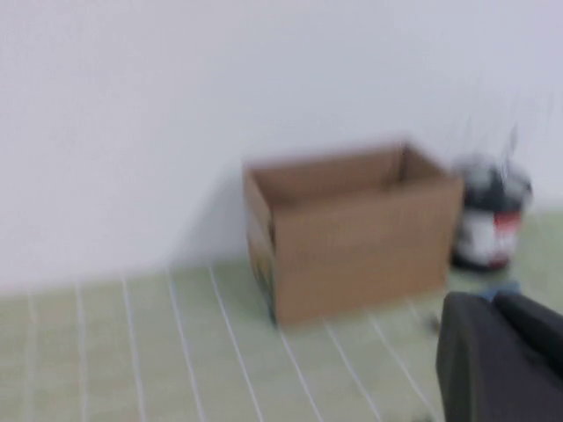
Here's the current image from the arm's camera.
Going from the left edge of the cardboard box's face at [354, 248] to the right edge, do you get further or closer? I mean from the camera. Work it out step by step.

Normal (right, down, forward): (0.31, 0.50, -0.81)
Result: Further

